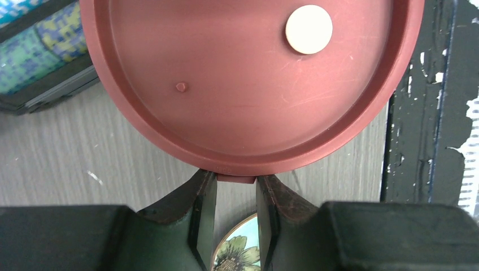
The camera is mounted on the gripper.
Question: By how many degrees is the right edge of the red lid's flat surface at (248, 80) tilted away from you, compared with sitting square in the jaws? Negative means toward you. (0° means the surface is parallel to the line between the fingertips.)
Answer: 0

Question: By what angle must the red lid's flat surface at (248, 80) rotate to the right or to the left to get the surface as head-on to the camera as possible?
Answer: turn it to the left by 2°

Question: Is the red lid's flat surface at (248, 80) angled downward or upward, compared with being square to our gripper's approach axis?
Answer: upward

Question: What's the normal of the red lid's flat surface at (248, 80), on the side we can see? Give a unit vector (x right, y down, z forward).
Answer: (0.00, 0.21, -0.98)

